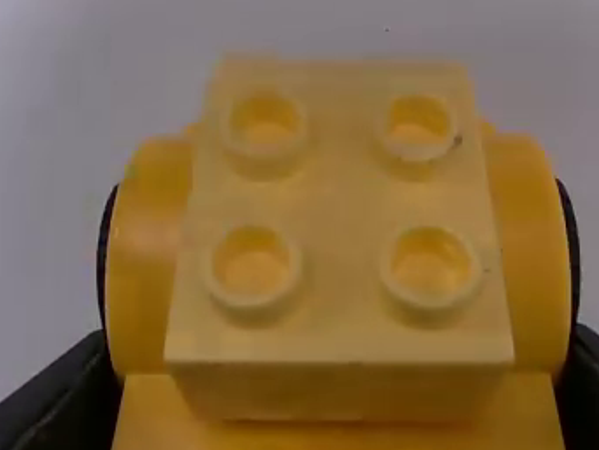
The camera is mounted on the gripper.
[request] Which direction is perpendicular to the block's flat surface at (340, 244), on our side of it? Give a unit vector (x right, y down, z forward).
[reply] [-0.09, -0.48, -0.87]
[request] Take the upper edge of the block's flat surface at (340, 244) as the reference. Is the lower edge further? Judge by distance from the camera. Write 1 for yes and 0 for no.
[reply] 0
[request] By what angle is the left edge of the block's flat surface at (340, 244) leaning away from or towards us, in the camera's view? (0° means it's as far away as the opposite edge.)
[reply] 2° away
